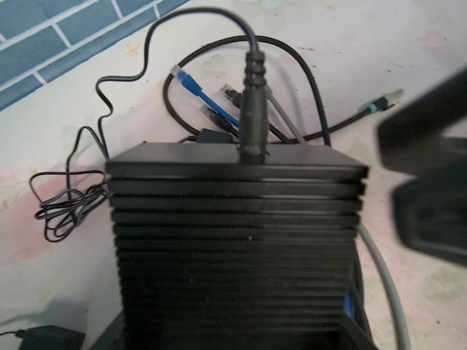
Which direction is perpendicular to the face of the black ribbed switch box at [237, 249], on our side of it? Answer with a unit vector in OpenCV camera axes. (0.01, 0.28, -0.96)
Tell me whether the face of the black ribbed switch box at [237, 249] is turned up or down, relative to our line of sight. down
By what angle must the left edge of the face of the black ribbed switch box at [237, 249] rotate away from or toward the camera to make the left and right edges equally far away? turn it 2 degrees away from the camera
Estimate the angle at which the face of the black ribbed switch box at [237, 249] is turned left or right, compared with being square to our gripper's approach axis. 1 degree left
